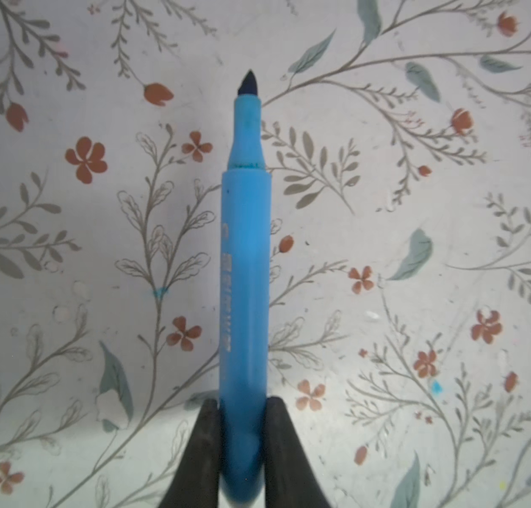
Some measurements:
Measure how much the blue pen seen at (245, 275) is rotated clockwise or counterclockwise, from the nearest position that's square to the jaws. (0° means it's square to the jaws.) 1 degree clockwise.
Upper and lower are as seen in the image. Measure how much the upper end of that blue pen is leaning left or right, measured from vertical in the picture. 1 degree right.
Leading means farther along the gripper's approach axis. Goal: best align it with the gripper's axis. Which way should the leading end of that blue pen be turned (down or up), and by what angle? Turn it 66 degrees down.
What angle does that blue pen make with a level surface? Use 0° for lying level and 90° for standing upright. 3 degrees.
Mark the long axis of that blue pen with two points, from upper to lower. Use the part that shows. (247, 70) and (240, 503)
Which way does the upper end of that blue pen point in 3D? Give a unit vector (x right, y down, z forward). (0.02, -1.00, -0.06)
